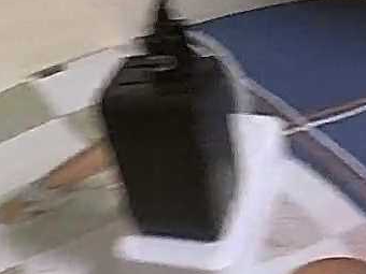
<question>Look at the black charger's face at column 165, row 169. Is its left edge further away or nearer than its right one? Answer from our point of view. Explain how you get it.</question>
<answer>Normal (right, down, forward): x=-0.21, y=0.56, z=-0.80
Result: further away</answer>
